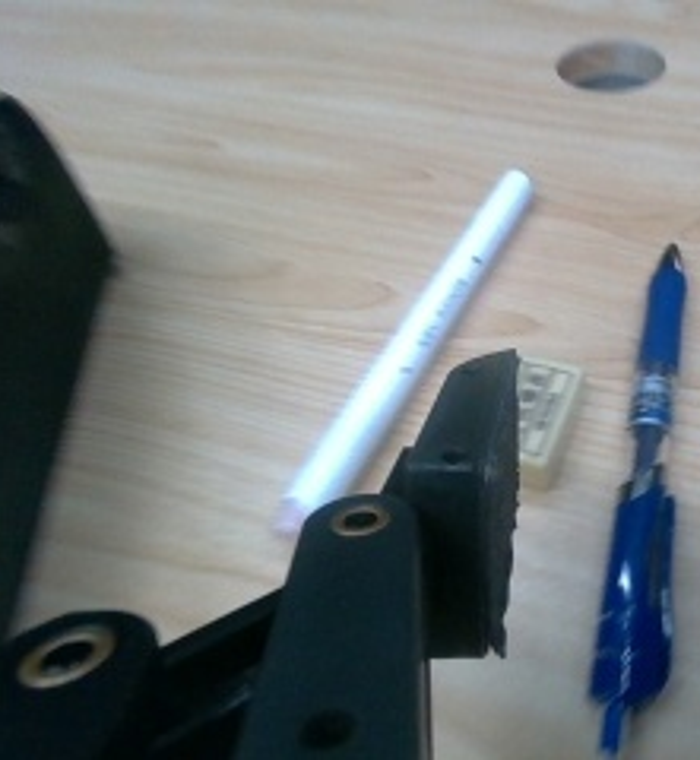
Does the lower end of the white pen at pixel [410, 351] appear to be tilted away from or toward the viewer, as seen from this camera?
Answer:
Toward
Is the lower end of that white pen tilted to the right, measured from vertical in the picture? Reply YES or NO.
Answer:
NO
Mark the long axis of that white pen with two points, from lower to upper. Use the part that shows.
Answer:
[291, 536] and [525, 175]
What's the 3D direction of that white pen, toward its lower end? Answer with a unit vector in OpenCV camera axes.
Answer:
(-0.50, 0.74, -0.45)
